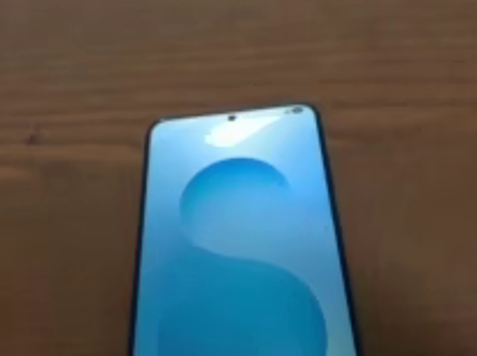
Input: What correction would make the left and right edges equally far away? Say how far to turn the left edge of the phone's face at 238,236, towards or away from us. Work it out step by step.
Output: Normal (right, down, forward): [-0.12, -0.63, -0.76]
Result: Turn it 9° towards us.
